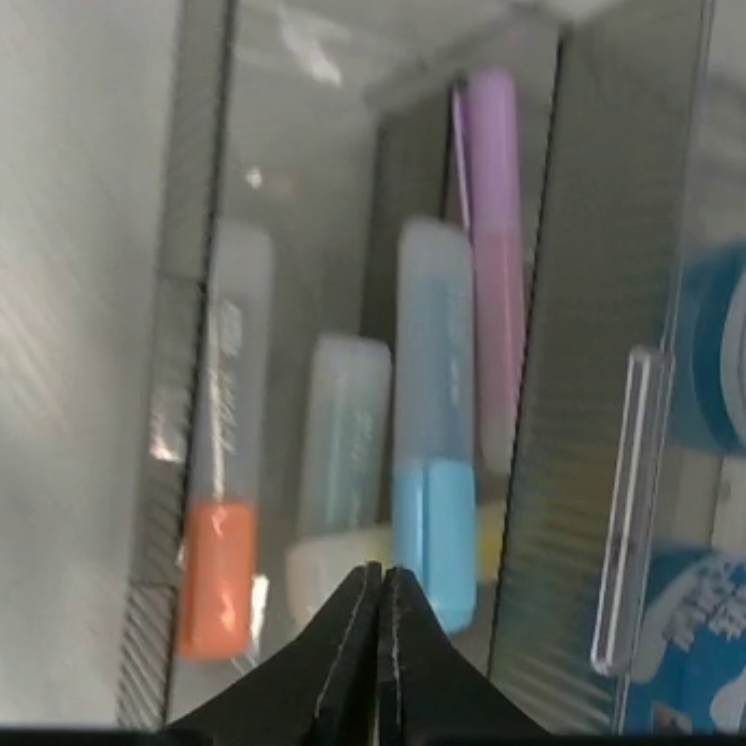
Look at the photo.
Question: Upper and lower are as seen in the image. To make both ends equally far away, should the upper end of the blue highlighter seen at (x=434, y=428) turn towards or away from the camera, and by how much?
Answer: Turn it 20° towards the camera

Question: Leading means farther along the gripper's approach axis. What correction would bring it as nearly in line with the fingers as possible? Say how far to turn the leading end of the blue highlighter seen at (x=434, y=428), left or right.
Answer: Turn it 1° right

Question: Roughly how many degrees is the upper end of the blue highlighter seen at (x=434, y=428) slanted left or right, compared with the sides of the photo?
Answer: 1° left

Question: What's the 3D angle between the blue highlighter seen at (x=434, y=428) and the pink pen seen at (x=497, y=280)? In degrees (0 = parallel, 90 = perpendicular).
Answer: 10°

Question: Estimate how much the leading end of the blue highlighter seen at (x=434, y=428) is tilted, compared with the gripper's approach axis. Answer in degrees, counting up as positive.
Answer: 24

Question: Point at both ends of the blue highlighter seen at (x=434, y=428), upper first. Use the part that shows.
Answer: (x=432, y=218) and (x=436, y=633)

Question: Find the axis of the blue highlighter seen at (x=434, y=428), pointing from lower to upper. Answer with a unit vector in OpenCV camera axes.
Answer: [0.01, -0.92, 0.39]

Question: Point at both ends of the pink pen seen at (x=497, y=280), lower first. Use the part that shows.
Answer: (x=502, y=473) and (x=491, y=67)

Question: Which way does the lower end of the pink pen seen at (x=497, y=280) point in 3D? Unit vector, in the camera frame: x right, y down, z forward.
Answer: [0.01, 0.98, -0.22]

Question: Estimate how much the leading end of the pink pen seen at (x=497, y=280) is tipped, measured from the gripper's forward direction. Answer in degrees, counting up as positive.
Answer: 35

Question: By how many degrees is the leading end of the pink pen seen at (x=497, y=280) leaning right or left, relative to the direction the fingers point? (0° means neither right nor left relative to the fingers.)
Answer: 2° left

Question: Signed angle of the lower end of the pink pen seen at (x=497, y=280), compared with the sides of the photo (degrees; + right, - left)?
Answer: 2

